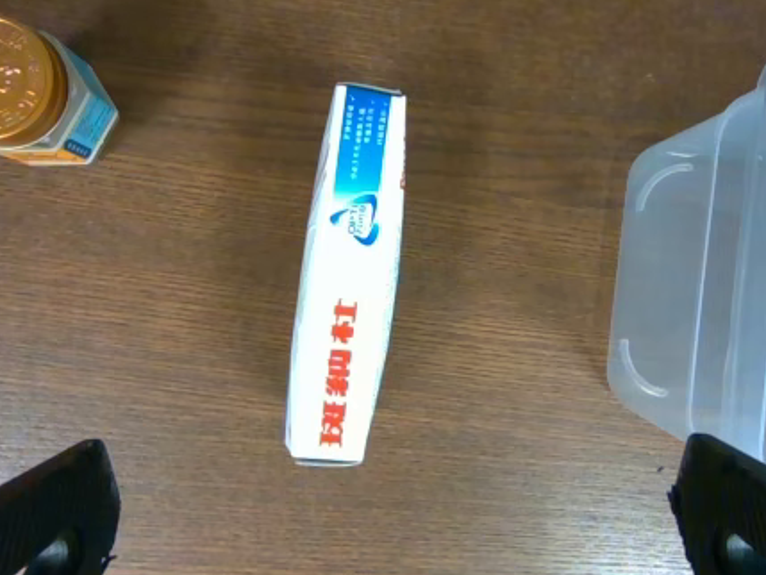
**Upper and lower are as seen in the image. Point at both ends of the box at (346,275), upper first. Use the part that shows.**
(370,86) and (322,466)

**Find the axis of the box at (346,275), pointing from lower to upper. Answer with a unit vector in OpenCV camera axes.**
[0.13, -0.99, -0.05]

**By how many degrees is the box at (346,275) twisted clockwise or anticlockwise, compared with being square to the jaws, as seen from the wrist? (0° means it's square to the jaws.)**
7 degrees clockwise.

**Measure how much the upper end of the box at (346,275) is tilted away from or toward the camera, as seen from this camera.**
2 degrees toward the camera.

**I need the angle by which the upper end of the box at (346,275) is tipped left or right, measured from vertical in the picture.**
7 degrees right.

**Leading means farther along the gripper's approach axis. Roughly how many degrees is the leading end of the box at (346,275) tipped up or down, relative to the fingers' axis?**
64 degrees up.

